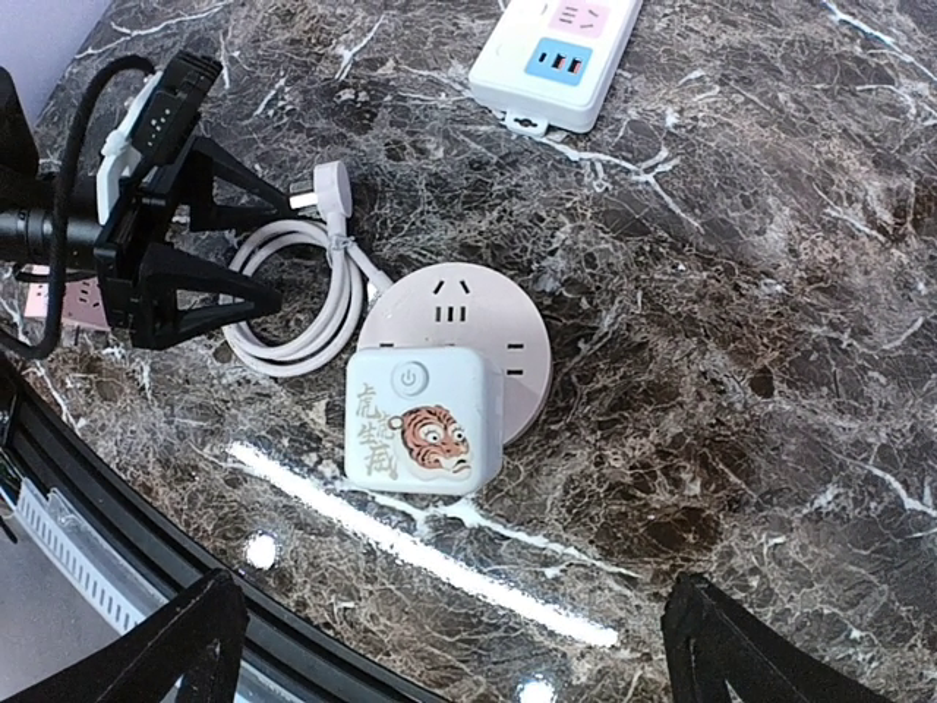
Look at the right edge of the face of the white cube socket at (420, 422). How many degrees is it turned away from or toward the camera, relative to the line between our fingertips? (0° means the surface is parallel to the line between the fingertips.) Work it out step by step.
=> Normal (right, down, forward): [-0.16, -0.13, -0.98]
Line between the fingertips: [1.00, -0.01, 0.02]
Result: 11° toward
